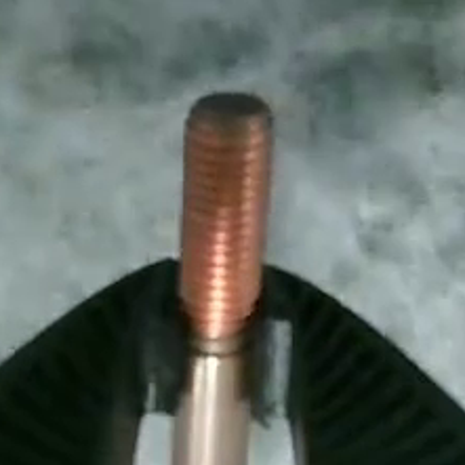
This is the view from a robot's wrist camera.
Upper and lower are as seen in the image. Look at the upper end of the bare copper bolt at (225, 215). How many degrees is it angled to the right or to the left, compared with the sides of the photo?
5° to the right.

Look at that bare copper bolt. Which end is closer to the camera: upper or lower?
The upper end.

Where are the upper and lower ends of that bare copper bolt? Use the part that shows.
(237, 93) and (213, 342)

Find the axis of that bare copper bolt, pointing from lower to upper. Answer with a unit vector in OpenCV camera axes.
(0.09, -0.89, -0.44)

